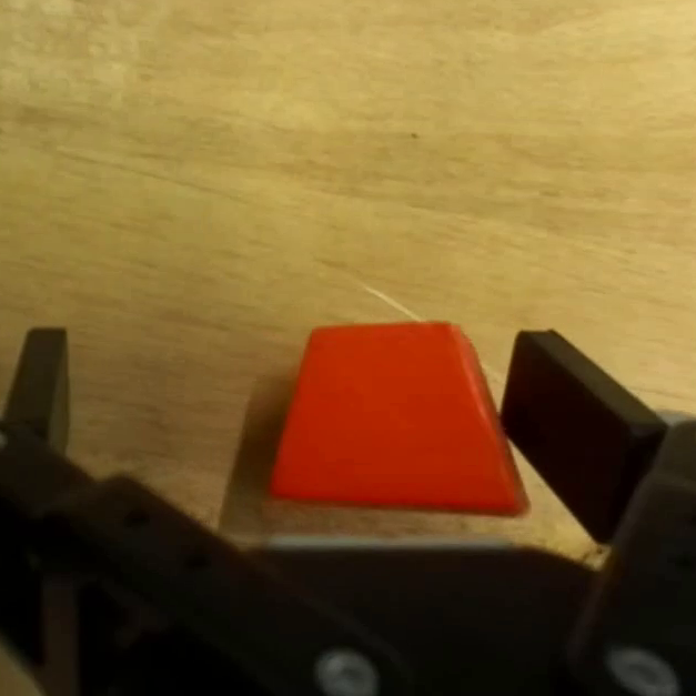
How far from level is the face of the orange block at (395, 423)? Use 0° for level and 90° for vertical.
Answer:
50°
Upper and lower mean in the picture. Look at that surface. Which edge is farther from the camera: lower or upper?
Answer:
Upper
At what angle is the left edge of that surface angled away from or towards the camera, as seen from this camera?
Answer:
Away by 5°
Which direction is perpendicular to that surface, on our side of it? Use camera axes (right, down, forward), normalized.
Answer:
[-0.11, -0.67, -0.74]
